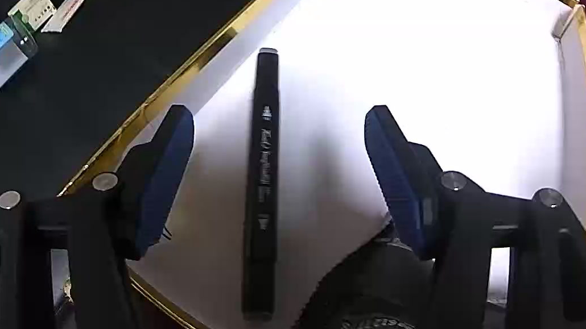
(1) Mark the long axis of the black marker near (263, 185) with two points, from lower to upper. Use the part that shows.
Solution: (258, 318) and (269, 48)
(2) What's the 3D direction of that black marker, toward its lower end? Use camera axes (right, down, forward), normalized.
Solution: (0.01, 0.93, -0.37)
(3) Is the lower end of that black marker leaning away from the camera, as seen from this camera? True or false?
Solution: false
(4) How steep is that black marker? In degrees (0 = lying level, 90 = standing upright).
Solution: 1 deg
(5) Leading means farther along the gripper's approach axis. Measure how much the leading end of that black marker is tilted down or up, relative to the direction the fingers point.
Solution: up by 29 deg
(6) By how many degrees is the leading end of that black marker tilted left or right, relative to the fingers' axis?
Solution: right by 1 deg
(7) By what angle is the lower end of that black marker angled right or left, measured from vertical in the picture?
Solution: left by 2 deg
